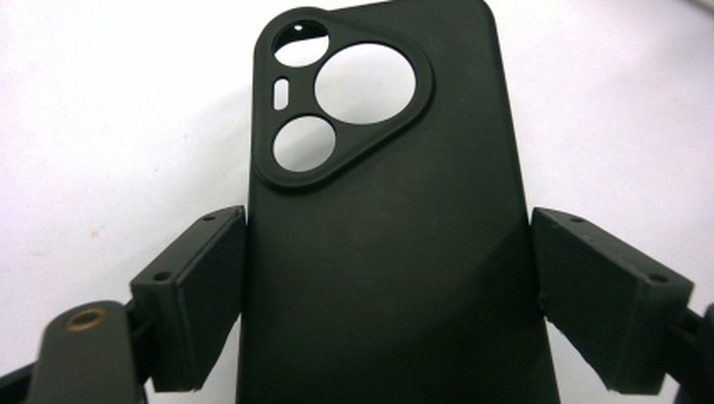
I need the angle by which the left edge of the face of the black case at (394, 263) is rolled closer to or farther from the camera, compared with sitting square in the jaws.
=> 1 deg farther
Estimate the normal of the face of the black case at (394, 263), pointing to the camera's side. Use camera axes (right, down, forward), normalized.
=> [-0.03, -0.18, -0.98]
